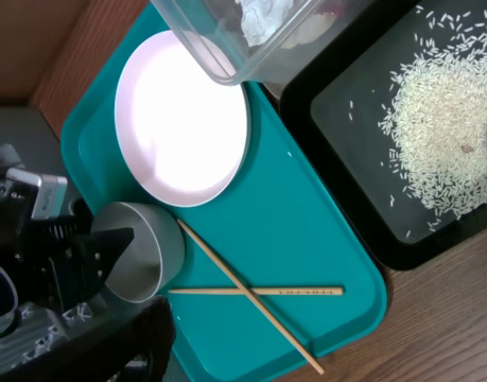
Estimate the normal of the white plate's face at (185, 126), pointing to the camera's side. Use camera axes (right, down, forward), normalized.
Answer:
x=-0.59, y=0.14, z=-0.79
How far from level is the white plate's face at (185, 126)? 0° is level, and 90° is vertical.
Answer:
2 deg.
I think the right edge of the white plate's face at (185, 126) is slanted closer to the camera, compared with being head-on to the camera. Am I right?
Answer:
Yes.
